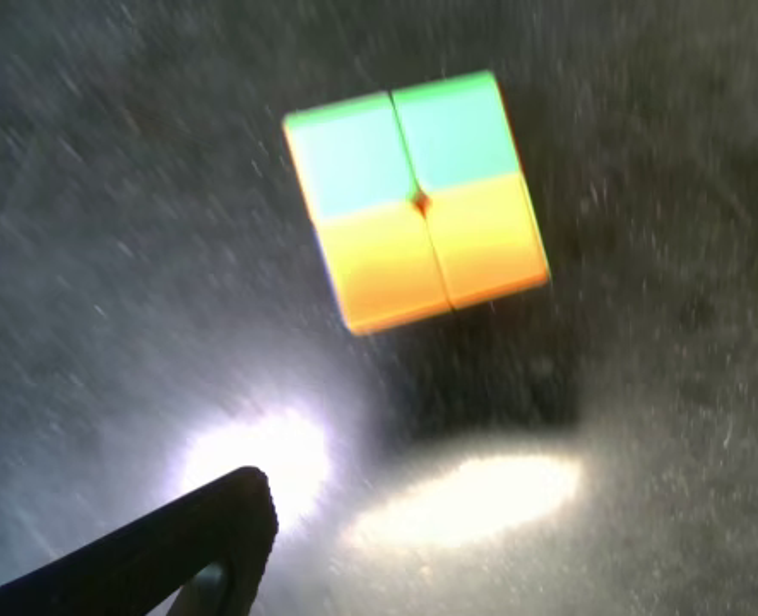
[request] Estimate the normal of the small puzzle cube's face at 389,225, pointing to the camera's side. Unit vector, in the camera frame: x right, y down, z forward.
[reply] [-0.13, 0.04, -0.99]
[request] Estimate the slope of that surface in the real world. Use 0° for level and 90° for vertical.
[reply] 2 degrees
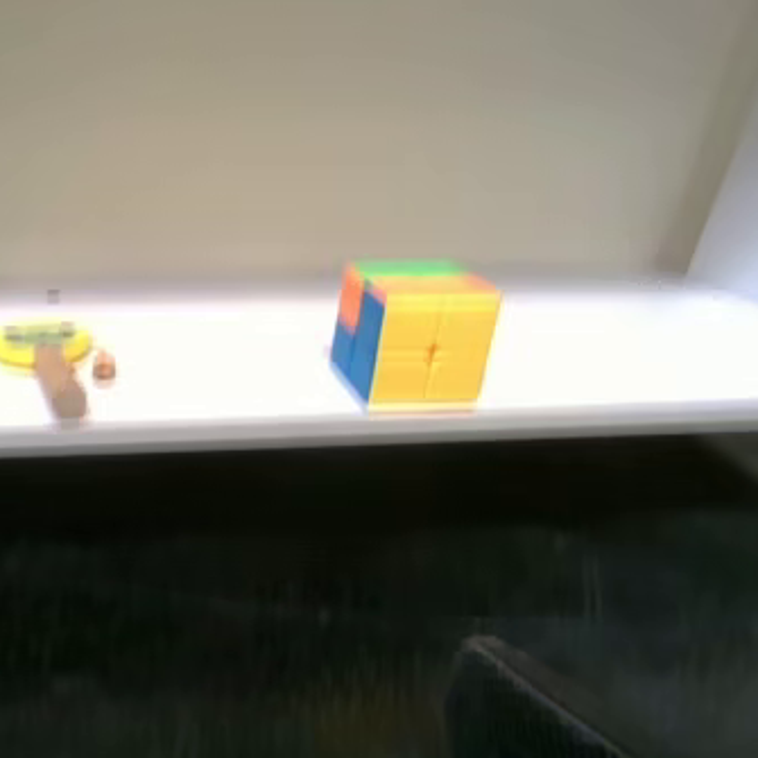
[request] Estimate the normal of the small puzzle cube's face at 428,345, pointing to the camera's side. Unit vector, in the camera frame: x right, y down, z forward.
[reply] [0.35, 0.37, -0.86]
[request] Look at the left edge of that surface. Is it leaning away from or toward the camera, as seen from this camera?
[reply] toward
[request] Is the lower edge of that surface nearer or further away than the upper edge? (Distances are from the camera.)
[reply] further away
